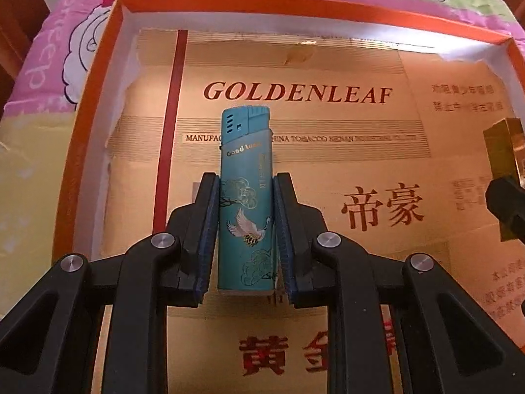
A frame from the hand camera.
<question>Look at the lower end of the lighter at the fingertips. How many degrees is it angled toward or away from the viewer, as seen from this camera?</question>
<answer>14 degrees toward the viewer</answer>
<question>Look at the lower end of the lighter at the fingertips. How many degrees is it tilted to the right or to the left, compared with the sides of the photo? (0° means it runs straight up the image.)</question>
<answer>1 degree to the left</answer>
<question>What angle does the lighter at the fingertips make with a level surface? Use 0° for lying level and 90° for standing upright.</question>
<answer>1 degree</answer>
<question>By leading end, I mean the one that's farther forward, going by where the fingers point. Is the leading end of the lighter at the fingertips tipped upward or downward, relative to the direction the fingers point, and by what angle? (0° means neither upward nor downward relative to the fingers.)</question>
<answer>43 degrees upward</answer>
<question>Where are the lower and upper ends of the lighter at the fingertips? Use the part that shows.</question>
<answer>(x=245, y=294) and (x=248, y=105)</answer>
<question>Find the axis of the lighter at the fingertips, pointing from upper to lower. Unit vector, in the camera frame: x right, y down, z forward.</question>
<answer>(0.00, 0.97, -0.23)</answer>
